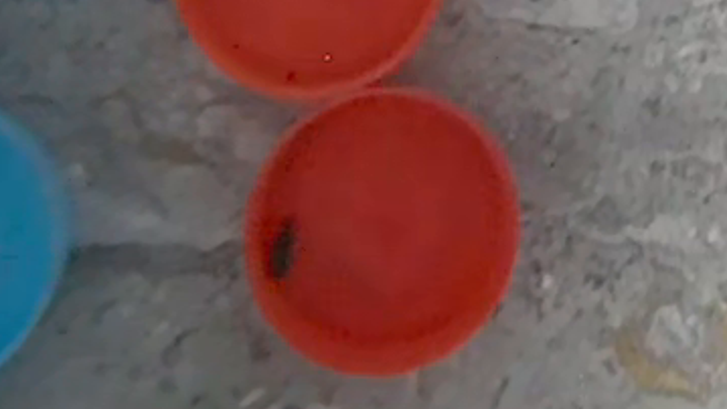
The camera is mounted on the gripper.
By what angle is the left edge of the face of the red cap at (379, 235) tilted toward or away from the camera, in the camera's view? away from the camera by 7°
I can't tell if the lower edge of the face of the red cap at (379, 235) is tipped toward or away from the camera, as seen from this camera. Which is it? away from the camera
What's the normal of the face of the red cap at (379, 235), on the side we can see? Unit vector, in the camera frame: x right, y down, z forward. (-0.13, 0.14, -0.98)
